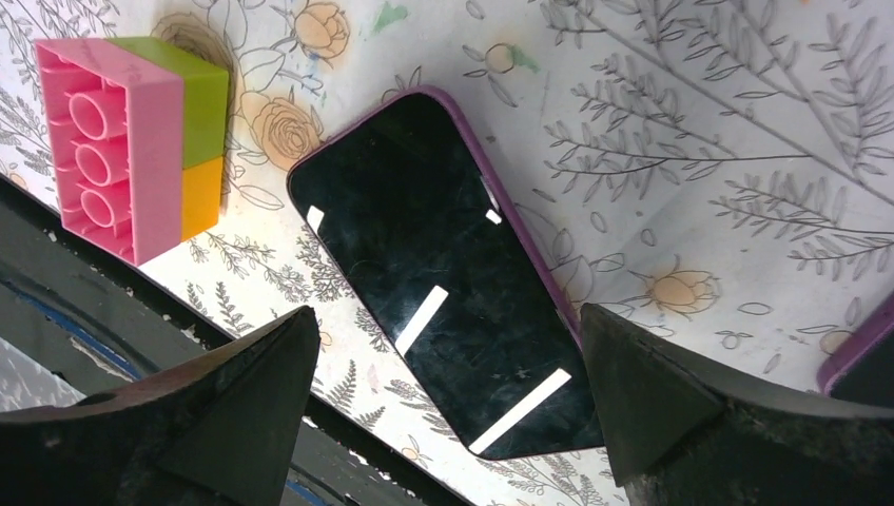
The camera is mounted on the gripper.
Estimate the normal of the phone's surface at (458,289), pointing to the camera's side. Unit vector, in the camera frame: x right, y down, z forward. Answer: (-0.30, 0.44, -0.84)
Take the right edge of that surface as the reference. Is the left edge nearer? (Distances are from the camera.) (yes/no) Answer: No.
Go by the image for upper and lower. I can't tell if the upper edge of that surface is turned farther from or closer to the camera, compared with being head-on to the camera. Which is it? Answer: Closer to the camera.
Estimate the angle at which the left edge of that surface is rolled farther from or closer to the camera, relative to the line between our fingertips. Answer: Farther from the camera by 17 degrees.
